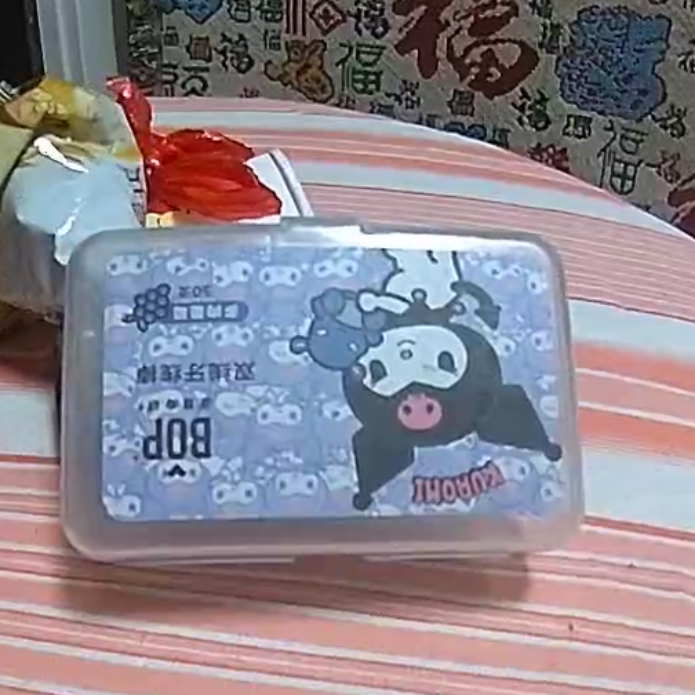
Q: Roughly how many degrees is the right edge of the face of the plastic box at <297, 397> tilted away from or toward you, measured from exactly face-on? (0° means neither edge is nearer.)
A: away by 1°
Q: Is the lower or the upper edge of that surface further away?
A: upper
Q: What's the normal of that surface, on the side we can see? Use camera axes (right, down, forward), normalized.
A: x=0.07, y=-0.29, z=-0.96
